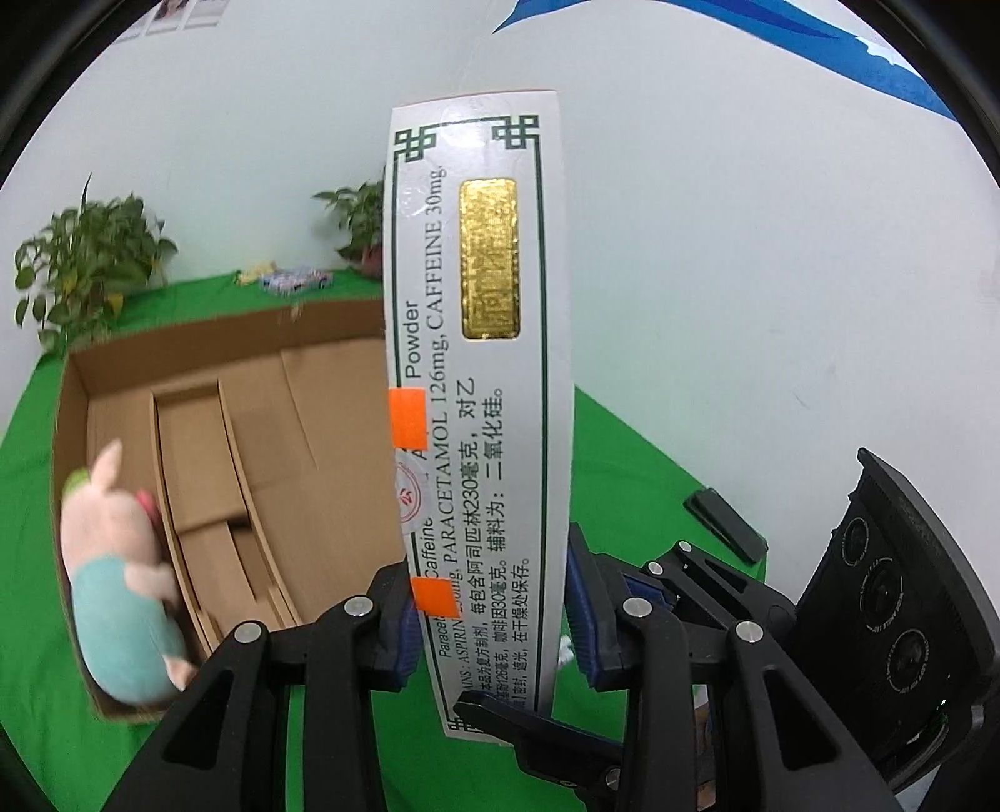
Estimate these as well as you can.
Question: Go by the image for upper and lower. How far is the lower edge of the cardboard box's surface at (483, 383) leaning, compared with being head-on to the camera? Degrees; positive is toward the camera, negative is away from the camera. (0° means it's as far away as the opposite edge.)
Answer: -5

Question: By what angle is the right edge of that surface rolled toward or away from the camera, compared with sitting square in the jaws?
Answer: 6 deg toward the camera

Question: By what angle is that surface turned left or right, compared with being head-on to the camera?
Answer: 8 deg left

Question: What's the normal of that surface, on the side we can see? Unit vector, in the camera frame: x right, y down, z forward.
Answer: [-0.10, 0.15, -0.98]

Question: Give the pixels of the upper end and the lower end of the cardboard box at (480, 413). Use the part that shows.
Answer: (471, 90) and (499, 738)

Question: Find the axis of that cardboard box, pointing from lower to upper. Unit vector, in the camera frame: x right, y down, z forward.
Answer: [-0.03, -0.99, -0.14]

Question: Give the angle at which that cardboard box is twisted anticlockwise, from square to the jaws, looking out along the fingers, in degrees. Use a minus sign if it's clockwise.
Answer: 2

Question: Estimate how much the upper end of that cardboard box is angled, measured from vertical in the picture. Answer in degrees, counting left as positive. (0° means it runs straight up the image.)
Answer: 2

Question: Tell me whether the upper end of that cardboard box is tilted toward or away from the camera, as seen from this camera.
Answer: toward the camera

